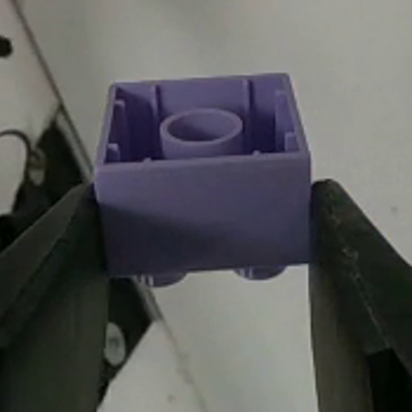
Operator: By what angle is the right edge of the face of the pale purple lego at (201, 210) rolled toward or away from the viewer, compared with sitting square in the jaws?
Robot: away from the viewer by 3 deg
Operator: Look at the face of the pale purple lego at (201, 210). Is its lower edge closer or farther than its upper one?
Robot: farther
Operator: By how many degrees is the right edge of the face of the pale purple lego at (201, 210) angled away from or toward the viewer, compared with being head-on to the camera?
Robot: away from the viewer by 1 deg
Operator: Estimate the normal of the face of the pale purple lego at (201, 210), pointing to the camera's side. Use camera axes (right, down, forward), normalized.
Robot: (0.02, 0.43, -0.90)
